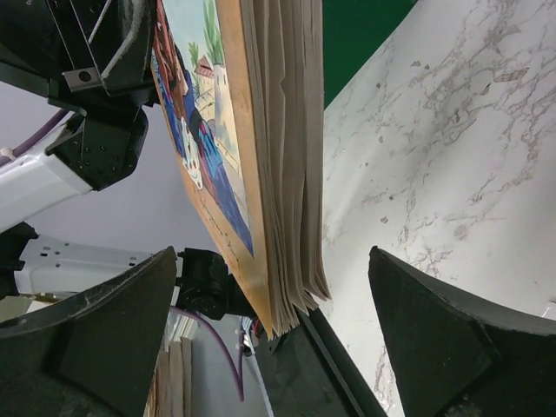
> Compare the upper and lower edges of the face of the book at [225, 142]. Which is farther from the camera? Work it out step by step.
Normal (right, down, forward): [-0.87, 0.32, -0.36]
Result: The lower edge.
